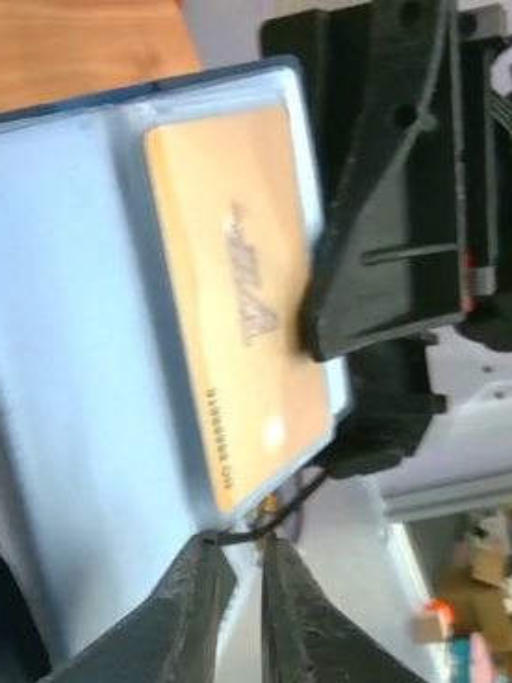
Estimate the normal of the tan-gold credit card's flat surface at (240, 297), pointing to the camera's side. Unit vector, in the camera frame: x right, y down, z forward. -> [0.84, -0.01, -0.54]
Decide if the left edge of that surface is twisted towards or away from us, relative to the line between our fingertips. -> towards us
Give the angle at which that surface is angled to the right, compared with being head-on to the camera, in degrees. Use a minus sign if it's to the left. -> 57
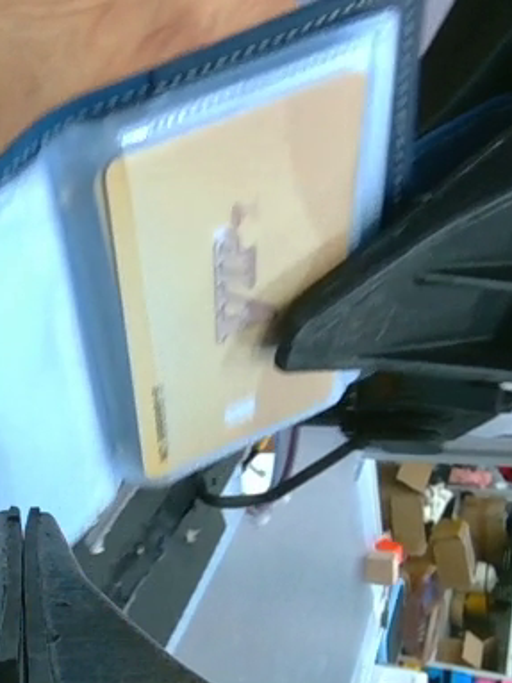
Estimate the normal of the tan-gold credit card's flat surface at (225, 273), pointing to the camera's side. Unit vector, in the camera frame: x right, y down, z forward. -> [0.59, 0.48, -0.65]
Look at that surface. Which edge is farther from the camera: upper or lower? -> the lower edge
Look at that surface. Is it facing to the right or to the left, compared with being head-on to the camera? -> to the right
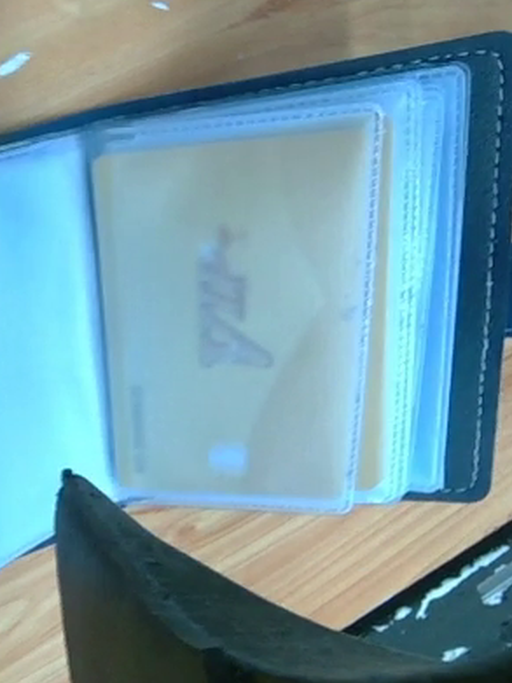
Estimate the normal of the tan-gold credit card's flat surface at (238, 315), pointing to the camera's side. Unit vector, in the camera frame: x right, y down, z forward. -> [-0.03, 0.35, -0.94]
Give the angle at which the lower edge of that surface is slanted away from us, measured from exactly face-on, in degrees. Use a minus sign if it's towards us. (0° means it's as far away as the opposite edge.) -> 19
